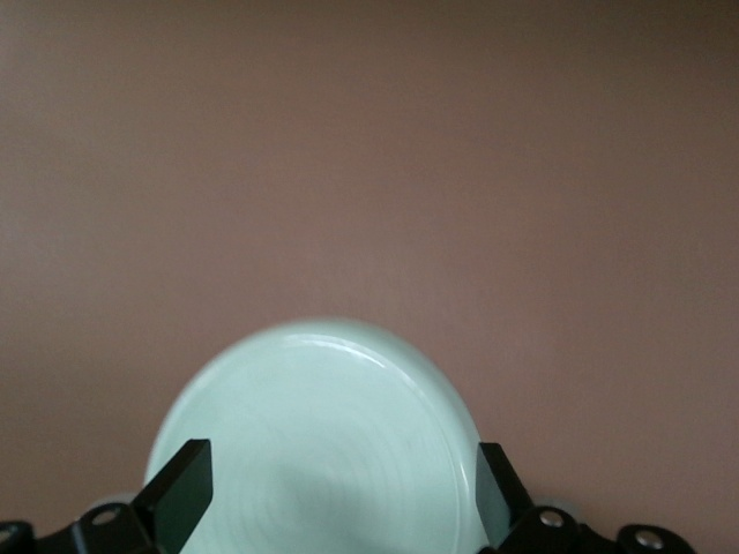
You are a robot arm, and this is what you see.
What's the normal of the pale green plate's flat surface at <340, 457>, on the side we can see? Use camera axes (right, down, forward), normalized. [-0.15, -0.27, -0.95]
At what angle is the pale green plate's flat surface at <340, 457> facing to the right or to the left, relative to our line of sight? 12 deg left
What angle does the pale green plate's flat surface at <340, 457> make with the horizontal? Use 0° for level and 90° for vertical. 1 deg
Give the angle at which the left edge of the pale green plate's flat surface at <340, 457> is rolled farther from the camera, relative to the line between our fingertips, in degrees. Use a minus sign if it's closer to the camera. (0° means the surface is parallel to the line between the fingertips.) 8
